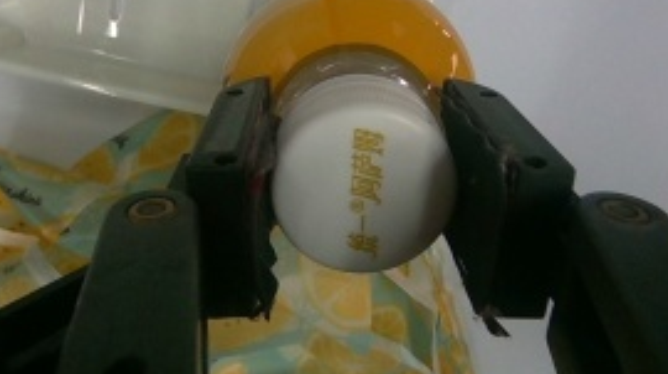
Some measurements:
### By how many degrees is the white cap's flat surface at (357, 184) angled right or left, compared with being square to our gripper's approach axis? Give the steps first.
Normal (right, down, forward): x=0.05, y=0.36, z=-0.93
Fingers: x=-0.05, y=-0.44, z=0.90
Result: 0 degrees.

